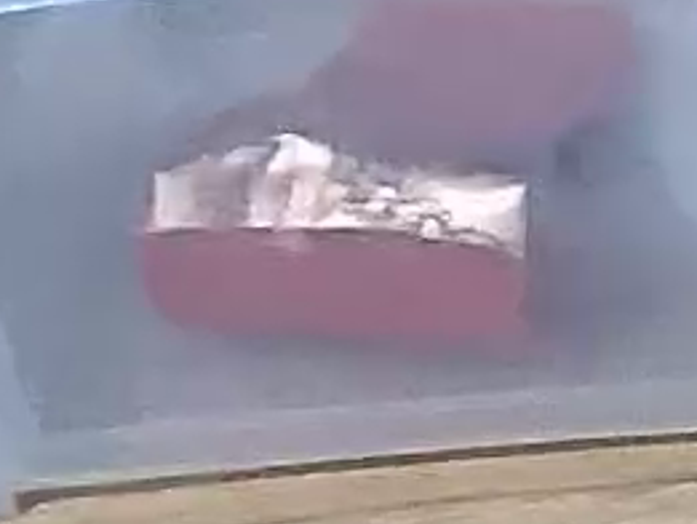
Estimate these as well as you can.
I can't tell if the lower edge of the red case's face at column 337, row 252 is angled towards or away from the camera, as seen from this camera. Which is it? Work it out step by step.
Normal (right, down, forward): x=0.00, y=0.60, z=-0.80
Result: away from the camera

